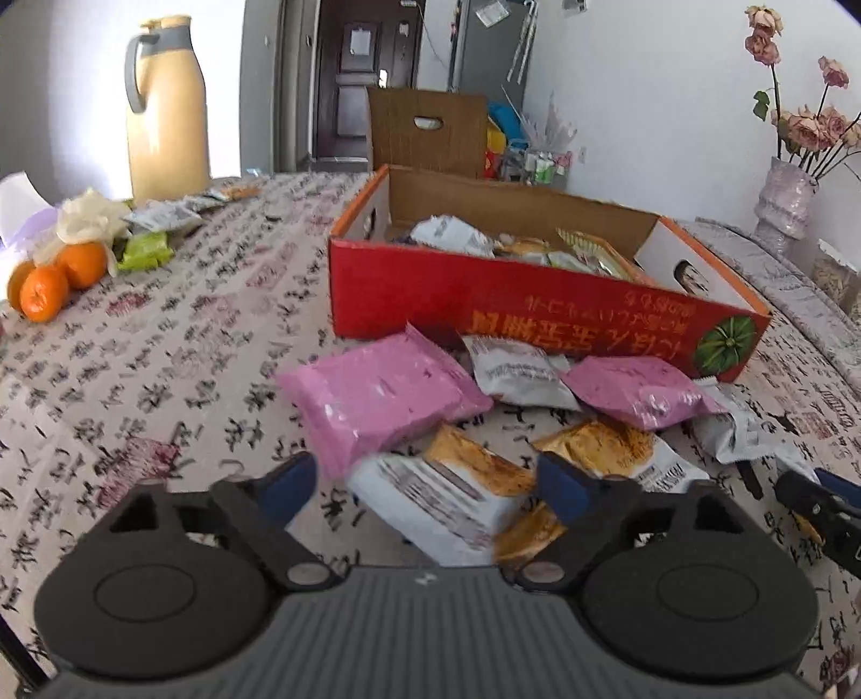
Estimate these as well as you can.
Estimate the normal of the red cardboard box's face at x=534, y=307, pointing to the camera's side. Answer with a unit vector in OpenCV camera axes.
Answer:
(-0.05, 0.64, -0.76)
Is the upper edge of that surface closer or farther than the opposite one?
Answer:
closer
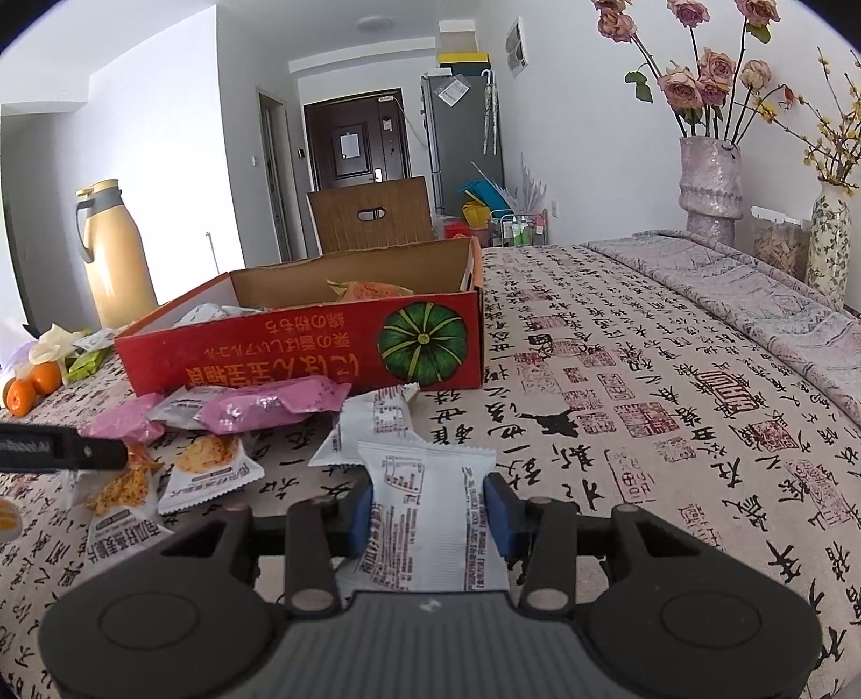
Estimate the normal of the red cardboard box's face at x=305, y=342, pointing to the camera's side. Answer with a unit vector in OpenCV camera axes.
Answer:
(-0.08, 0.46, -0.88)
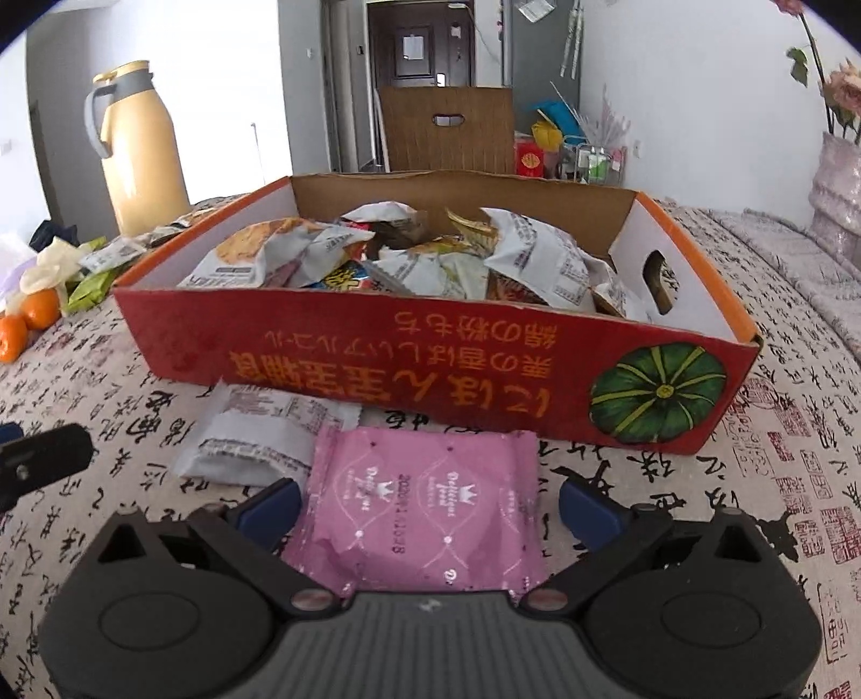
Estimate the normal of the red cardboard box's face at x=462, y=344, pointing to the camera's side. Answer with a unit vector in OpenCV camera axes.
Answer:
(-0.21, 0.63, -0.75)
